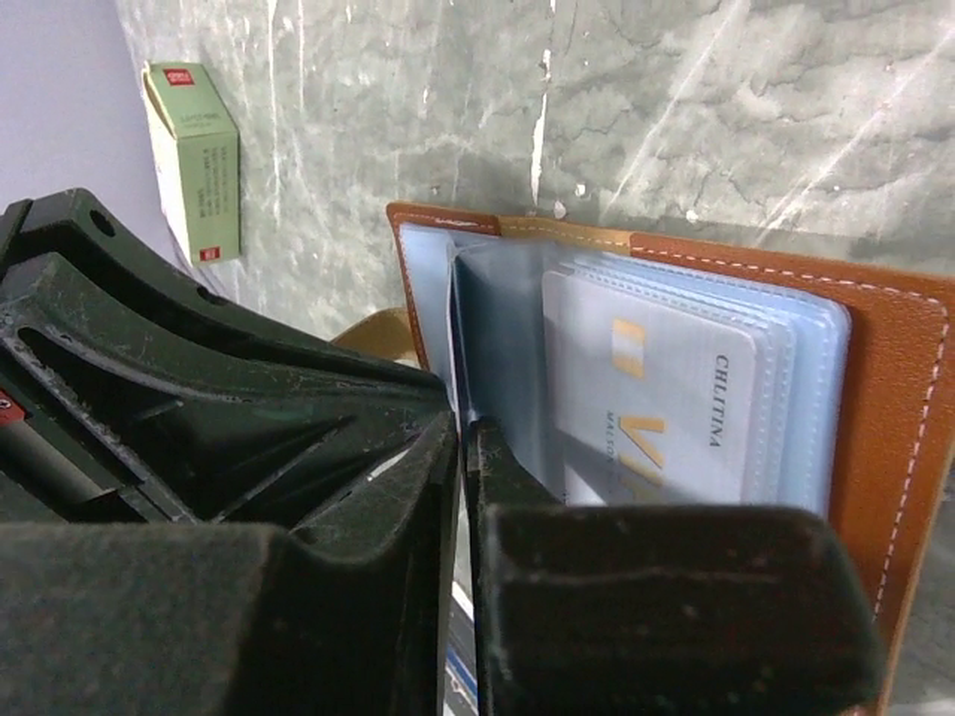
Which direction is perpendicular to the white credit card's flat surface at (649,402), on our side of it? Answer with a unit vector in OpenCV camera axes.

[-0.83, 0.32, -0.47]

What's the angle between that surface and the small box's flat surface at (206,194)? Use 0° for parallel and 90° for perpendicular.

89°

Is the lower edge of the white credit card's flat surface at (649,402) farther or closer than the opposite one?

farther

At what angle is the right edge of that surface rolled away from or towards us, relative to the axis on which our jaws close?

55° towards

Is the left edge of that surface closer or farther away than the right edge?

farther away

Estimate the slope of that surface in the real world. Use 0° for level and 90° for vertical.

3°

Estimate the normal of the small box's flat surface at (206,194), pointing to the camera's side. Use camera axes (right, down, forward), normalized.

[0.49, 0.82, -0.29]

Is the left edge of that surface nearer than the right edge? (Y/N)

Y

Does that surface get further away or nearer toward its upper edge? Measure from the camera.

nearer

